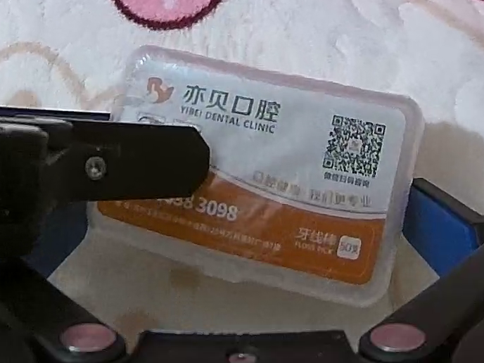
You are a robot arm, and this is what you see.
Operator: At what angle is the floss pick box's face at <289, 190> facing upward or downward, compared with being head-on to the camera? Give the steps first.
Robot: Normal (right, down, forward): (-0.17, 0.06, -0.98)
Result: downward by 4 degrees
